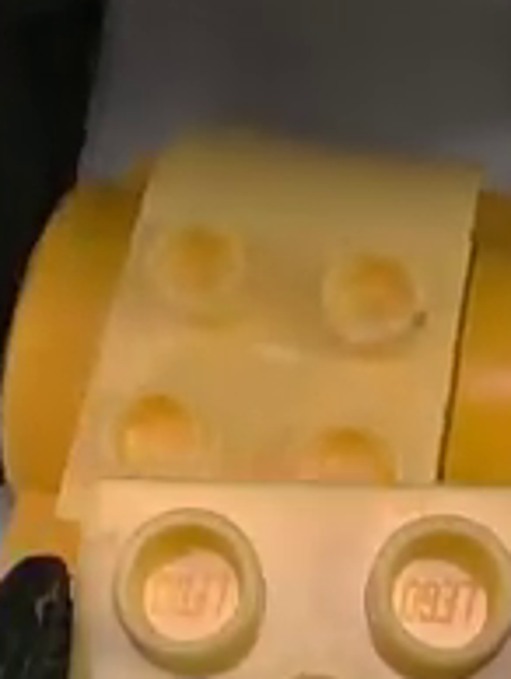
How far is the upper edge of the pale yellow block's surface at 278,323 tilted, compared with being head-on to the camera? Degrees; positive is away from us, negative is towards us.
23

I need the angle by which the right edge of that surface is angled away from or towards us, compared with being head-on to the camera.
towards by 1 deg

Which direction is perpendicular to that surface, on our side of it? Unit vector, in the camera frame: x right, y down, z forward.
x=-0.04, y=-0.39, z=-0.92

